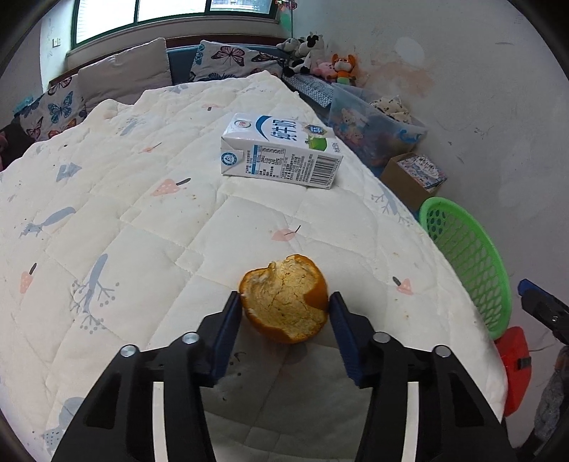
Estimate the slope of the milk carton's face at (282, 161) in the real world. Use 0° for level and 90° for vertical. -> 88 degrees
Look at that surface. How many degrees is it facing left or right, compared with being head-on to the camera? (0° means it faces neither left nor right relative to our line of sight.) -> left by 3 degrees
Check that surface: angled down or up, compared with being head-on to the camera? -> down
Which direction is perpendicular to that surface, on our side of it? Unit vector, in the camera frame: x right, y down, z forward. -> [-0.04, 0.76, -0.65]
